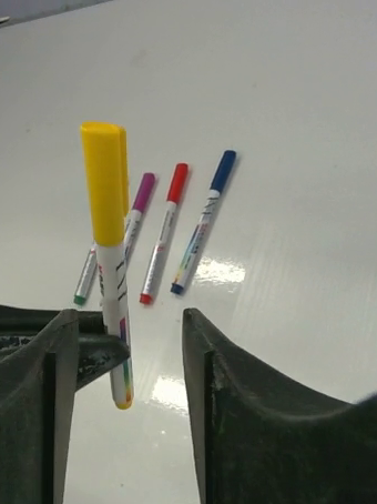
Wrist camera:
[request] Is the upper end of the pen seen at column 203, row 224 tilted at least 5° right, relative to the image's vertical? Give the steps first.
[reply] Ends: upper column 231, row 150; lower column 175, row 294
Result: Yes
